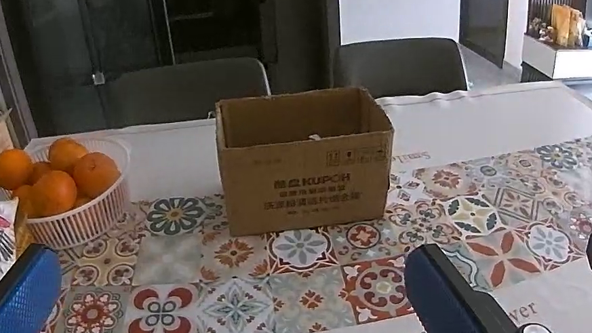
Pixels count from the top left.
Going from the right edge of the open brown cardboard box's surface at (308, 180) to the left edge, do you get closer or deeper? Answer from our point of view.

Closer.

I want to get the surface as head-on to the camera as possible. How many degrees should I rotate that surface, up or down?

Turn it up by 36°.

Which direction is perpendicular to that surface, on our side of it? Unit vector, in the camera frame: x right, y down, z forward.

(0.14, 0.55, -0.82)

